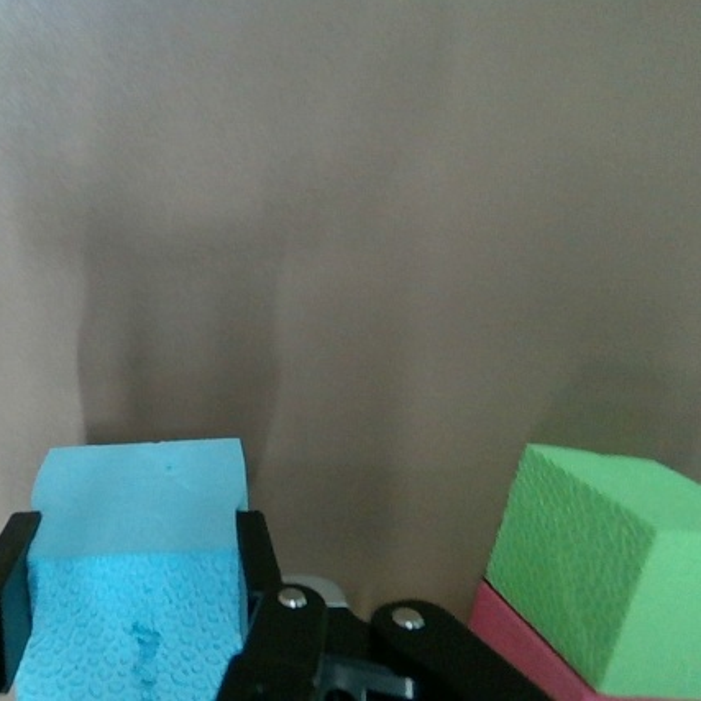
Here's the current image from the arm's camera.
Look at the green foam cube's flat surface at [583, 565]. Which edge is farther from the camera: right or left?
left
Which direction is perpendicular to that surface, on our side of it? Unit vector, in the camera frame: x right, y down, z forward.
(-0.90, -0.11, -0.43)
